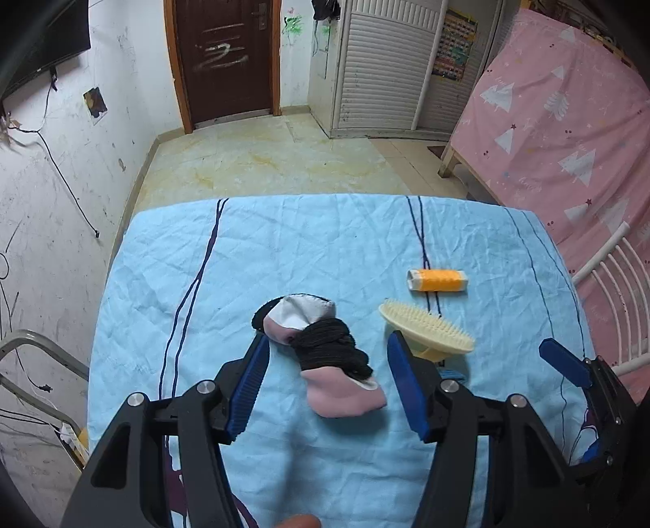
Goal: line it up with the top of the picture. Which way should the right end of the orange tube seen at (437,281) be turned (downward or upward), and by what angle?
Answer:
turn it 2° upward
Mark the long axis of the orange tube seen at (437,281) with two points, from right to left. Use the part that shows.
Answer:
(467,282) and (407,280)
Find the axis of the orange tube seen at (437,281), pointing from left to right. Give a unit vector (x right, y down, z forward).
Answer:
x=1.00, y=0.03, z=0.06
